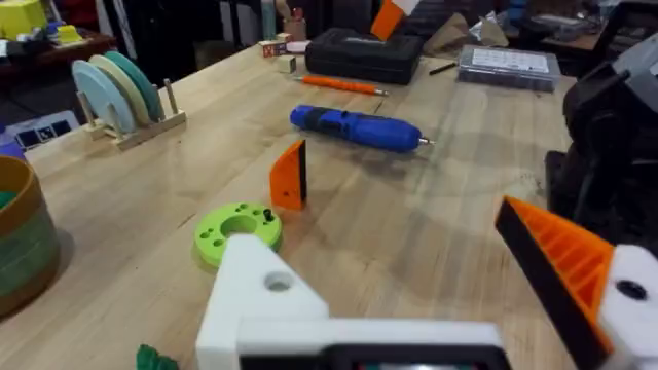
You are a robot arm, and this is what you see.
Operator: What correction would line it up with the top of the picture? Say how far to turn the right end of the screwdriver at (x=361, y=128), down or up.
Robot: Turn it up by 12°
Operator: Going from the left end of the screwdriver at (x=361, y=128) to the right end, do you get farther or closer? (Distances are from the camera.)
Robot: Closer
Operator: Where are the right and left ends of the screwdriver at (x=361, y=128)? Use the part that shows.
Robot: (x=434, y=143) and (x=291, y=113)
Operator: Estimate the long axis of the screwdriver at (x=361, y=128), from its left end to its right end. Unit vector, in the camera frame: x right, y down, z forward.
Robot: (0.89, 0.25, -0.38)
